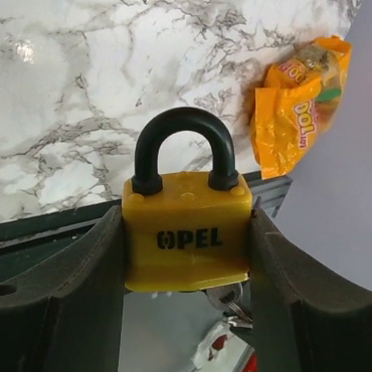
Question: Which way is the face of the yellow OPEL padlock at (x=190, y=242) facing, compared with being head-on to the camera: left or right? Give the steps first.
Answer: Normal (right, down, forward): x=0.11, y=0.43, z=-0.90
Result: Right

